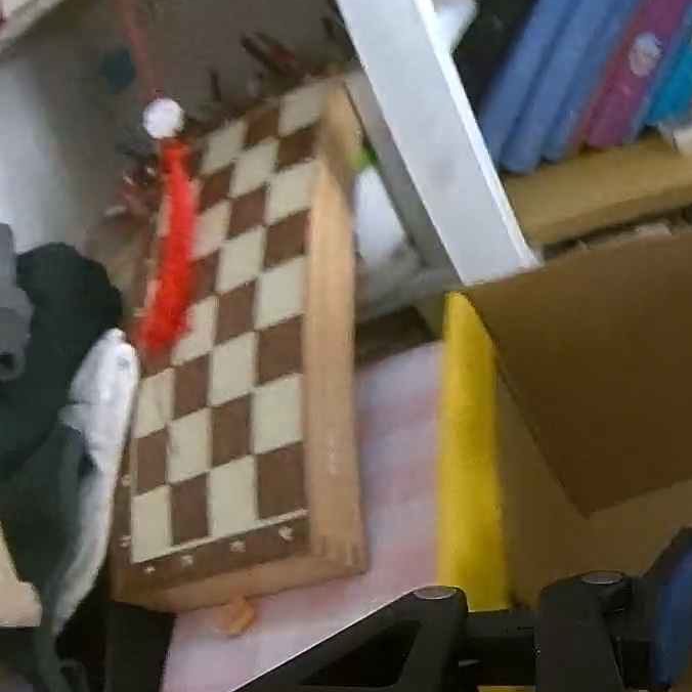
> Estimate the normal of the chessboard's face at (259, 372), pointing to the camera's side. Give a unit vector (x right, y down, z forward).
[-0.54, -0.40, -0.74]
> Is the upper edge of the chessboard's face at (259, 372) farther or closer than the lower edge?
farther
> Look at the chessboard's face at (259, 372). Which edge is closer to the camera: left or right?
right
